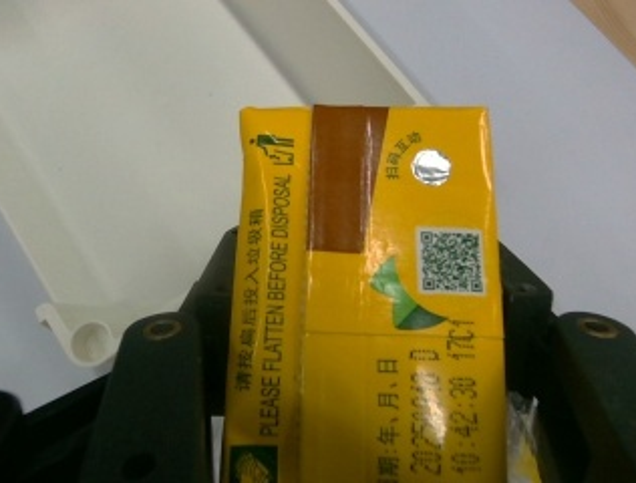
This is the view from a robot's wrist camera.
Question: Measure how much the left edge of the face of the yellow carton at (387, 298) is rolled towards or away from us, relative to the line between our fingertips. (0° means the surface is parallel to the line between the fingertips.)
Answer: Away from us by 2°

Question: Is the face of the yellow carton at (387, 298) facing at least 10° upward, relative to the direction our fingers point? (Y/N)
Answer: Y

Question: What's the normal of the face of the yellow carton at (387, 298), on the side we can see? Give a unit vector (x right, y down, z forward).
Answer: x=-0.06, y=-0.22, z=-0.97

